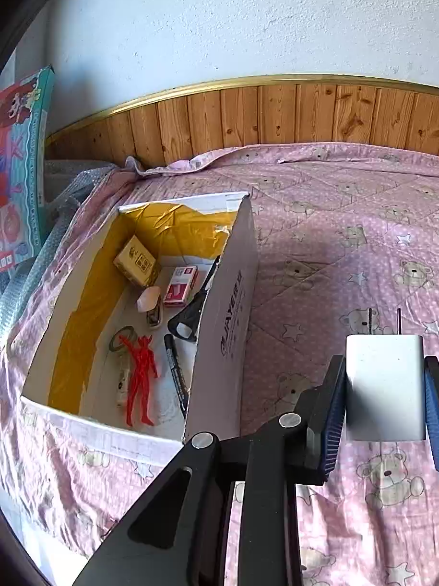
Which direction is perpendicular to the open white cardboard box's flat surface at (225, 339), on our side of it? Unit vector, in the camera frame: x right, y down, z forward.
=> [0.94, -0.03, -0.34]
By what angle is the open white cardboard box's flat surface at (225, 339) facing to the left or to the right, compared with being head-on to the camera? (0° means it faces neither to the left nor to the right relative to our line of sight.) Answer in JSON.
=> {"direction": "right", "degrees": 71}
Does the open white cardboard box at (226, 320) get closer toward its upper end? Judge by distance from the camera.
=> nope
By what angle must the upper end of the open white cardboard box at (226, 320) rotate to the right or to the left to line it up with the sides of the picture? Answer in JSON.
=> {"turn": "left", "degrees": 10}
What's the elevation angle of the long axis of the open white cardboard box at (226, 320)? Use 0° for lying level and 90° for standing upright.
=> 4 degrees
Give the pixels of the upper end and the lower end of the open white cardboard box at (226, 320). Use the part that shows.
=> (256, 198) and (214, 444)
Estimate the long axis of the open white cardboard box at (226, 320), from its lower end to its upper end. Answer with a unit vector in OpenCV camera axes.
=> [0.19, -0.78, 0.59]
